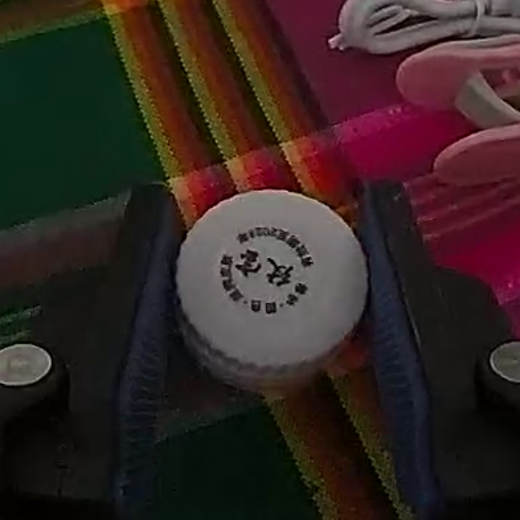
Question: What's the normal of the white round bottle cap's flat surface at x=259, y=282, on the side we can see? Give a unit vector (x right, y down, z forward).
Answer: (0.11, -0.27, -0.96)

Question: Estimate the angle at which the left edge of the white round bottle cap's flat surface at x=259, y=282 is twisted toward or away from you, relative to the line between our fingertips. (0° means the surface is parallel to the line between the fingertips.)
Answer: 6 deg toward

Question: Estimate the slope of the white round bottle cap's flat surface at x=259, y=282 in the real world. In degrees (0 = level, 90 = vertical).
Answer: 5 deg

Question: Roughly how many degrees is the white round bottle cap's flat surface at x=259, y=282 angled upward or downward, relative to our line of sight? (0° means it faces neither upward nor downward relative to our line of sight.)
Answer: 14 deg up

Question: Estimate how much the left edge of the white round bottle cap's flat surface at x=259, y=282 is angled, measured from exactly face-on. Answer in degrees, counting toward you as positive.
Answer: 6

